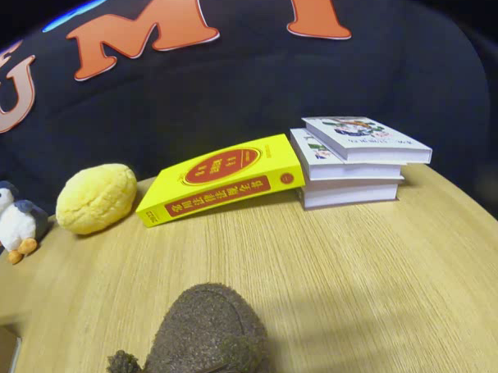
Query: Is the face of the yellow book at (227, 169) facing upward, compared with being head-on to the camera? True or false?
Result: true
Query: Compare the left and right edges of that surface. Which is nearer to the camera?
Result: the right edge
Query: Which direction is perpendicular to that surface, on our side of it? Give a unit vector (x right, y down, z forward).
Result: (-0.31, -0.84, -0.45)
